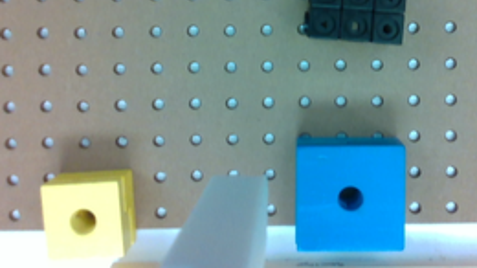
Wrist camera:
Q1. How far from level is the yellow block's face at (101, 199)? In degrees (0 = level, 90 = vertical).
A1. 2°.

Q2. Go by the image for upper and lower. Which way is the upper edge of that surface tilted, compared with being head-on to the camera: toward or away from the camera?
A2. Toward the camera.

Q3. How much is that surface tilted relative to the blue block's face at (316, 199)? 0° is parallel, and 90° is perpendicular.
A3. 2°.

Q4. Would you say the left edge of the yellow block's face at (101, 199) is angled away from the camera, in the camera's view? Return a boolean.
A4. True

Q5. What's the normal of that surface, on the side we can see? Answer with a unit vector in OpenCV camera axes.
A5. x=-0.08, y=0.23, z=-0.97

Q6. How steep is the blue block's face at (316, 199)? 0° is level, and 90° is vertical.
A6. 1°.

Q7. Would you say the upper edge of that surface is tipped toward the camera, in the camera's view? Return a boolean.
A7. True

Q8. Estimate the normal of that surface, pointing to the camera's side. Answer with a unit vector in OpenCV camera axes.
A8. x=-0.09, y=0.21, z=-0.97

